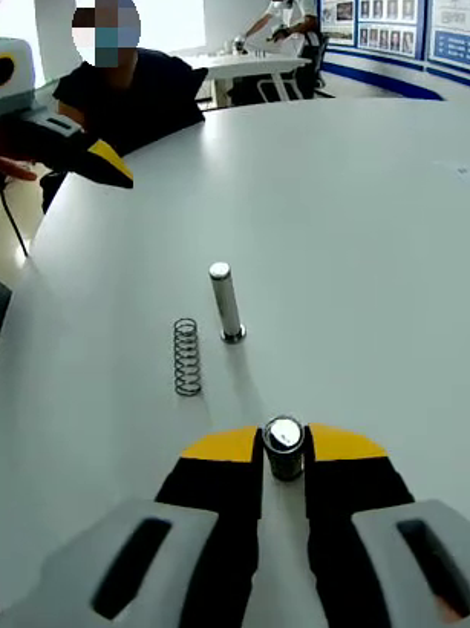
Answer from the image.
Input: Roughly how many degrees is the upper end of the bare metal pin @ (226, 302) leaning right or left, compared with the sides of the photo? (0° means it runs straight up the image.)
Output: left by 13°
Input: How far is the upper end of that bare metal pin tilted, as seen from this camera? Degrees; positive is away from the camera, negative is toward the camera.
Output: -47
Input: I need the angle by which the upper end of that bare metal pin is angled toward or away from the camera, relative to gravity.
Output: 0°
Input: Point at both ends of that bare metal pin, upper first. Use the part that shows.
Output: (217, 262) and (235, 342)
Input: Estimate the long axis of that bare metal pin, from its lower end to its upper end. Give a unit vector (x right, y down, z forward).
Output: [-0.14, -0.65, -0.75]
